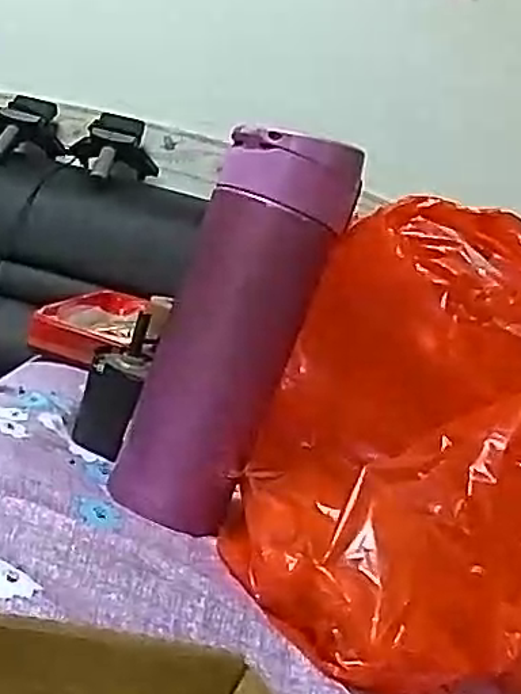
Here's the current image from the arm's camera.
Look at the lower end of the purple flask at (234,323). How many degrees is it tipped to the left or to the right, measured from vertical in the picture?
20° left
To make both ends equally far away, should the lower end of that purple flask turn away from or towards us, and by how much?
Turn it 1° towards us
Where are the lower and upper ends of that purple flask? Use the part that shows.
(157,524) and (305,126)
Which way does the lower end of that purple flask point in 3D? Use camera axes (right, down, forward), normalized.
[-0.37, 0.93, 0.03]
